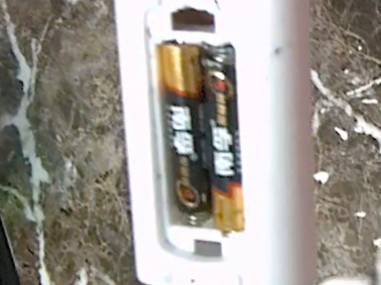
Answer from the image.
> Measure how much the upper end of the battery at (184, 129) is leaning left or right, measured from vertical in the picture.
Left by 5 degrees
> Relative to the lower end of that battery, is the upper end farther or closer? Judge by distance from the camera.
Closer
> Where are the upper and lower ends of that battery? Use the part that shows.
(177, 41) and (191, 220)
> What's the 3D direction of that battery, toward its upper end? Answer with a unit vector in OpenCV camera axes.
x=-0.09, y=-0.94, z=-0.33
